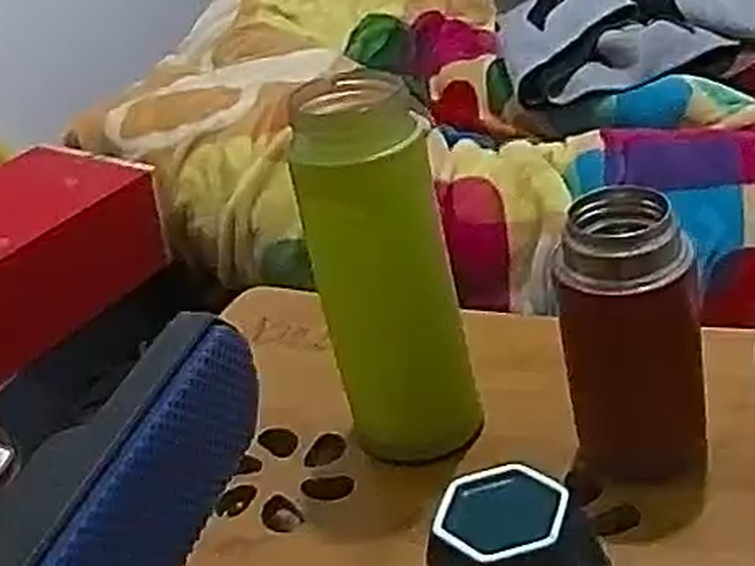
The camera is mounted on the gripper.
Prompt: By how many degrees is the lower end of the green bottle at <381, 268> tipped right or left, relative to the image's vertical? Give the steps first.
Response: Ends: lower <428, 460>; upper <343, 72>
Result: 12 deg right

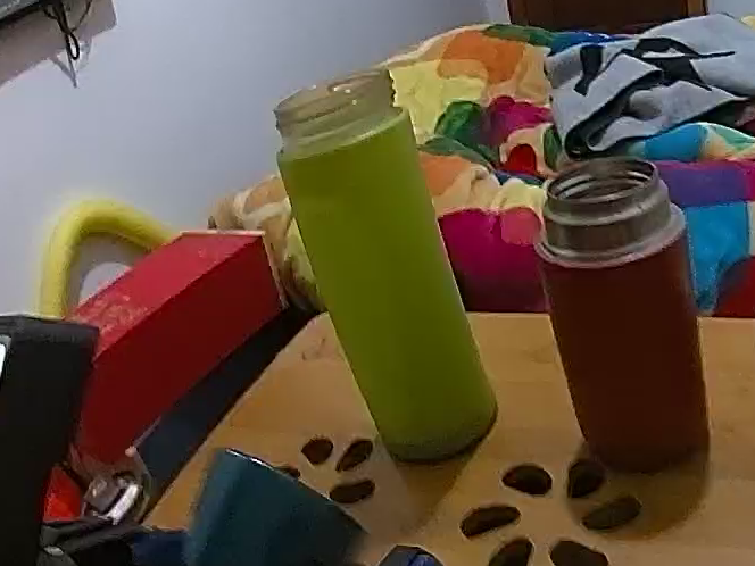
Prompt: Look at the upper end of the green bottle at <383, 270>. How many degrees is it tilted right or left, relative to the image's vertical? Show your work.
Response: Ends: upper <339, 79>; lower <444, 457>
Result: 16 deg left

